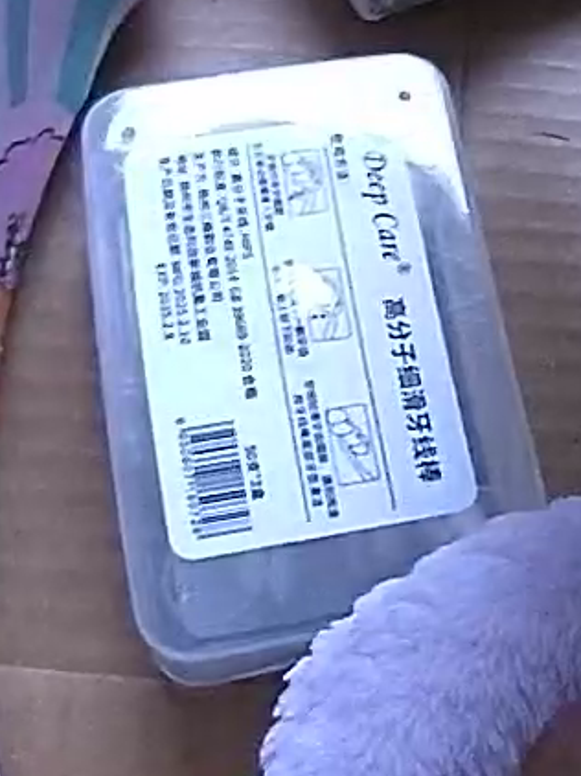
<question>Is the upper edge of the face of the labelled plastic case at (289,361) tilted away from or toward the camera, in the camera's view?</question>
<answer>Away</answer>
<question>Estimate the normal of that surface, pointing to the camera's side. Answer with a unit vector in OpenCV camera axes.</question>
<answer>(0.00, -0.33, -0.94)</answer>
